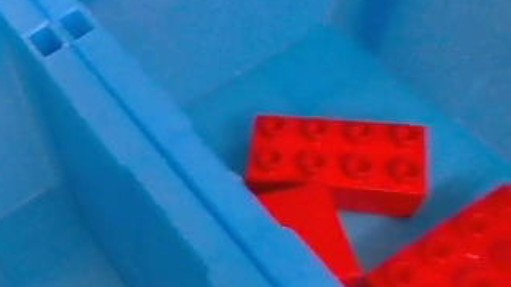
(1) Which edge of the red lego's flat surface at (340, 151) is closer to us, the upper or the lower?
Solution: The lower edge.
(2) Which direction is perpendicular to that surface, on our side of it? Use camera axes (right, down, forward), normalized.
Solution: x=0.06, y=-0.56, z=-0.83
